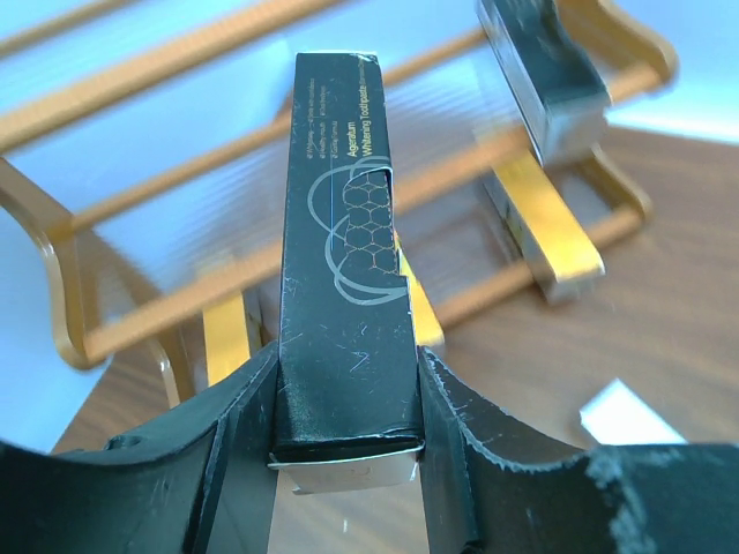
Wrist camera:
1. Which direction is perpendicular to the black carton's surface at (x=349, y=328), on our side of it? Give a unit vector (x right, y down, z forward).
(-0.03, -0.56, -0.83)
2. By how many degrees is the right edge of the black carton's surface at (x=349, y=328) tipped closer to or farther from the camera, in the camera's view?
4° closer to the camera
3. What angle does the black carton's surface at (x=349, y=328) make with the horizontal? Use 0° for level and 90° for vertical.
10°
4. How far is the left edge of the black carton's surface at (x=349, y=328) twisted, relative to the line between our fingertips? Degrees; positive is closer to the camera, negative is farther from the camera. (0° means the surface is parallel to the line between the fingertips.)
-2
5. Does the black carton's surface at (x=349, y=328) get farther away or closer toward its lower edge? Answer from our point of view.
Closer
